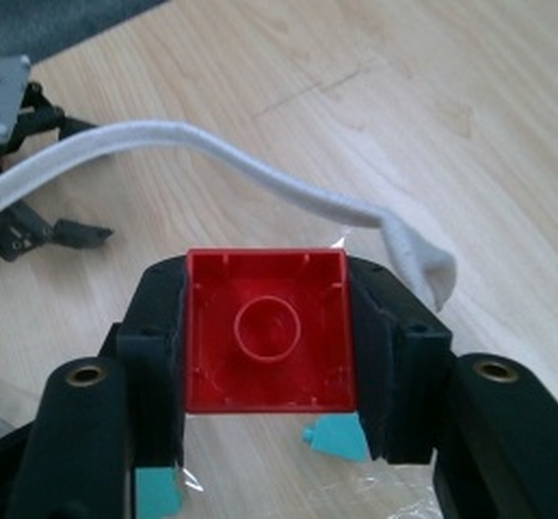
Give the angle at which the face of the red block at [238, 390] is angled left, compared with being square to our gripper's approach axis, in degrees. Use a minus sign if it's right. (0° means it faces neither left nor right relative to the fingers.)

2

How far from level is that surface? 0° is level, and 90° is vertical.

6 degrees

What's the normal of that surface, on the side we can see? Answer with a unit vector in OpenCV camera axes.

(0.09, -0.30, -0.95)

